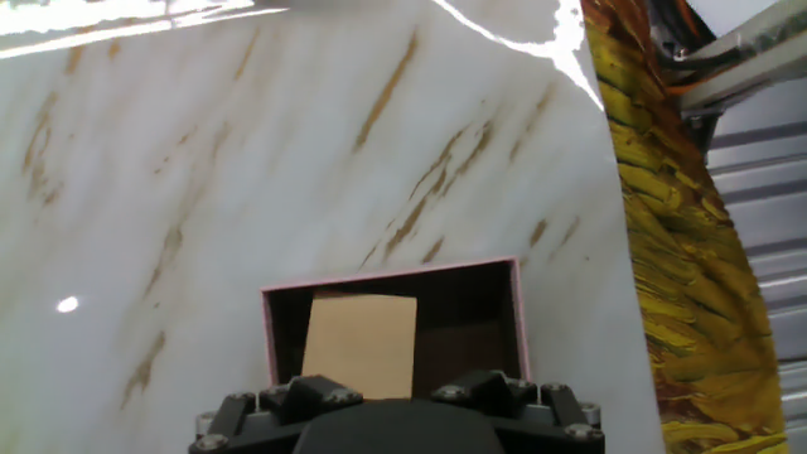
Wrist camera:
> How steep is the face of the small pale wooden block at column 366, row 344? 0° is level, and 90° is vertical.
19 deg
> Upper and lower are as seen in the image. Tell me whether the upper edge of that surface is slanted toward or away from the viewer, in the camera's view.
away from the viewer
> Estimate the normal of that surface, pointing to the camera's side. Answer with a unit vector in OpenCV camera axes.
[0.03, -0.35, -0.94]
